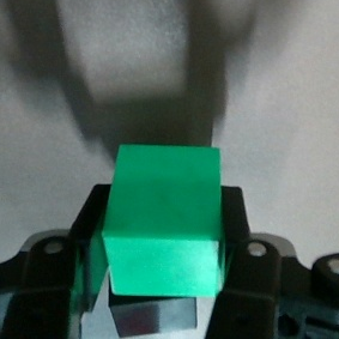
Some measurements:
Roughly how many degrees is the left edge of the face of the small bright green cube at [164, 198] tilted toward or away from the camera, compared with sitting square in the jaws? 0 degrees
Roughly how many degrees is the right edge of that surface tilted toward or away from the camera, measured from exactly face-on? 4 degrees toward
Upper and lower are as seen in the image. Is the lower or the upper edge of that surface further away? upper
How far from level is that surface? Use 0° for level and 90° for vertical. 83 degrees
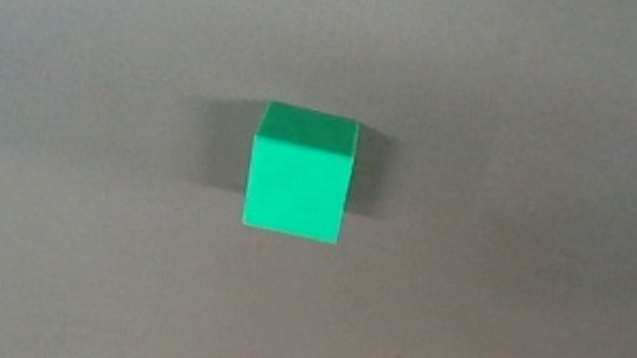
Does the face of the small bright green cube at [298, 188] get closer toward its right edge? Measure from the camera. yes
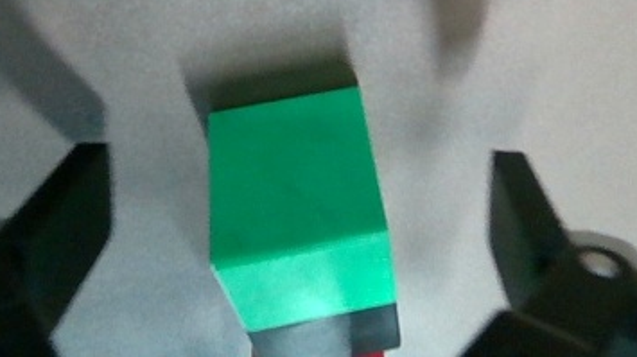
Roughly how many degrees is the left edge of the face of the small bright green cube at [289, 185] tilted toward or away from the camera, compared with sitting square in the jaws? 2 degrees away
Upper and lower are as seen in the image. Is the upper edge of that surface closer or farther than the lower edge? farther
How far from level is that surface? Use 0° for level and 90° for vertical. 89 degrees
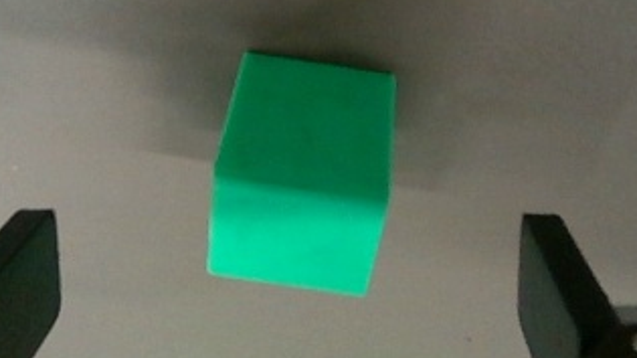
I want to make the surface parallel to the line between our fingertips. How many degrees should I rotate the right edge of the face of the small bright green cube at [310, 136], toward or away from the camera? turn it 7 degrees toward the camera
